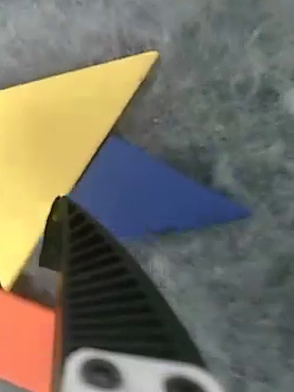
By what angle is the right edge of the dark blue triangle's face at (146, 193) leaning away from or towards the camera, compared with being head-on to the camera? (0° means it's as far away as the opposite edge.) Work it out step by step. Normal (right, down, forward): [0.02, -0.05, -1.00]
Result: Away by 1°.
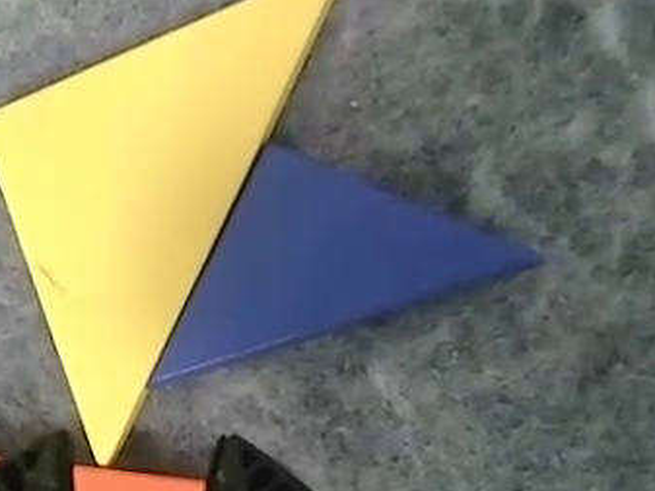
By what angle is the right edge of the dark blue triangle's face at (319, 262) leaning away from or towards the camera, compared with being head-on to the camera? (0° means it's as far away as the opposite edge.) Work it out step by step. Normal (right, down, forward): [-0.05, -0.04, -1.00]
Result: Towards by 4°.
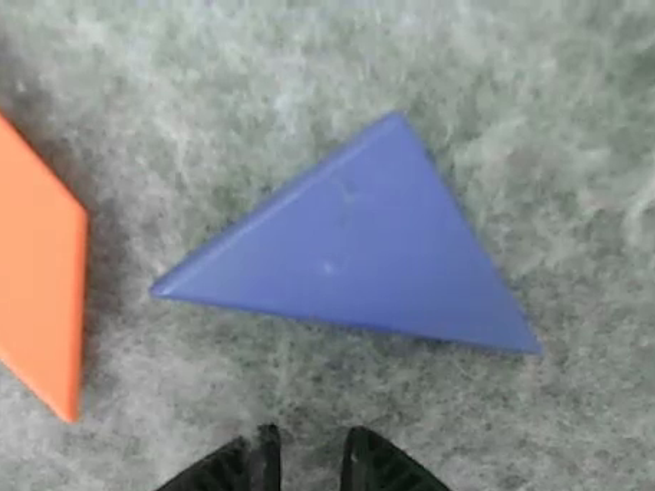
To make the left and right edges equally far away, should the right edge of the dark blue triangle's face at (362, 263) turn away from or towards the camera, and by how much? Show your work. Normal (right, down, forward): [0.11, 0.10, -0.99]
Result: Turn it towards the camera by 9°.
